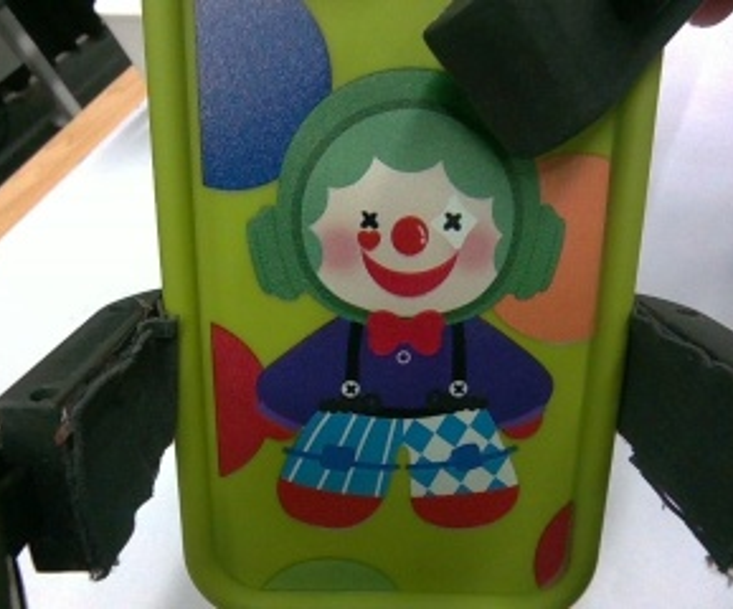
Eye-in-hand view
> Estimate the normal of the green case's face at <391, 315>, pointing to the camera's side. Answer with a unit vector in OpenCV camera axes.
x=0.04, y=0.19, z=-0.98
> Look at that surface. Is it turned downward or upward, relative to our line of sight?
down
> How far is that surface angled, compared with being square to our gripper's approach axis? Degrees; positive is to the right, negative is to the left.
0
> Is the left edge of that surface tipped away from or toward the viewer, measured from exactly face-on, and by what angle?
toward by 5°
